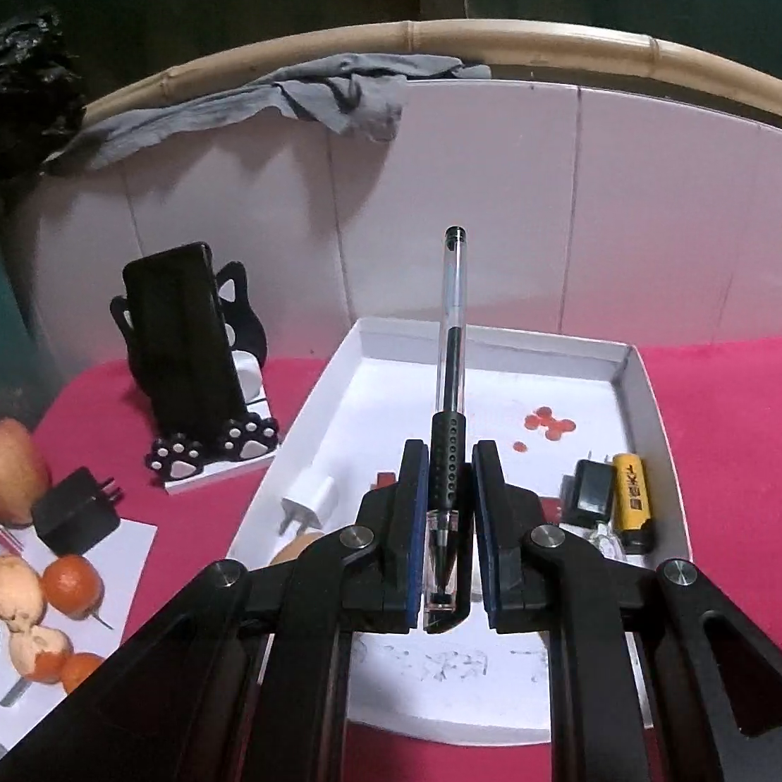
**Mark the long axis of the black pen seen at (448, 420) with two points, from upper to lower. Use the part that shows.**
(456, 227) and (440, 612)

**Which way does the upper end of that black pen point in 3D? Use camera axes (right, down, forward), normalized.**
x=0.11, y=-0.83, z=0.55

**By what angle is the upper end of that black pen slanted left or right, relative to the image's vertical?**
2 degrees right.

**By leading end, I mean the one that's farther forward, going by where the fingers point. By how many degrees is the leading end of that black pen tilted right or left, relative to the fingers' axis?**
3 degrees right.

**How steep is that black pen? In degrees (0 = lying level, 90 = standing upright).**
14 degrees.

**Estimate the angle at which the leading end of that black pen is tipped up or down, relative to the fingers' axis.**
36 degrees up.

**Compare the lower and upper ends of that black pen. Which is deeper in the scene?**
Upper.

